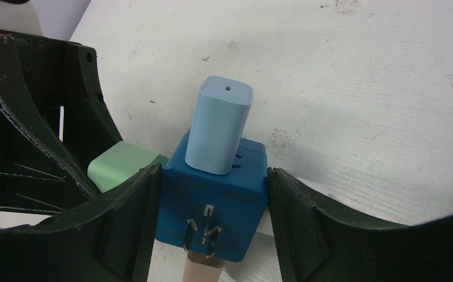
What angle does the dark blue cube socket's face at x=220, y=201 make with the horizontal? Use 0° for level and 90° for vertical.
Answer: 50°
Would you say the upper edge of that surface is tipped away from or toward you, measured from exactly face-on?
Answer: toward
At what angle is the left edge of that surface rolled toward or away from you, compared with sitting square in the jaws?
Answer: 9° away
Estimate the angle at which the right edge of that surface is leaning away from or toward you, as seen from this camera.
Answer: 10° toward
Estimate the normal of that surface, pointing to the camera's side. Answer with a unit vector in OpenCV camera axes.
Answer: x=-0.12, y=0.41, z=-0.90
